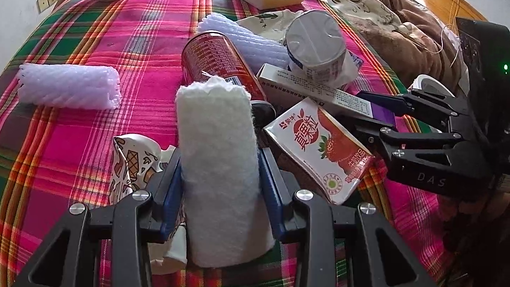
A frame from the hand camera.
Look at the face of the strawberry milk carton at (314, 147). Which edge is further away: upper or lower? The upper edge
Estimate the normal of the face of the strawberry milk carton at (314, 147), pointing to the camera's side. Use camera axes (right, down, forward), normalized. x=0.18, y=-0.44, z=-0.88
